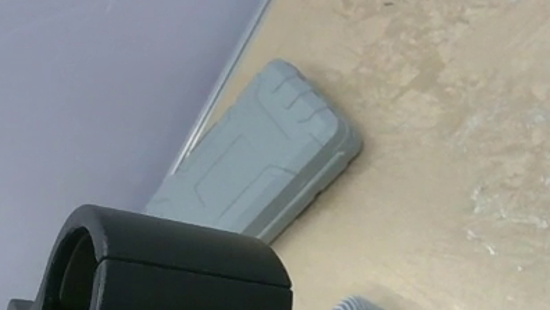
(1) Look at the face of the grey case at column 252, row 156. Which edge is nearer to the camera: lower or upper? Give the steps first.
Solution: Normal (right, down, forward): (-0.58, -0.38, -0.72)
Result: Lower
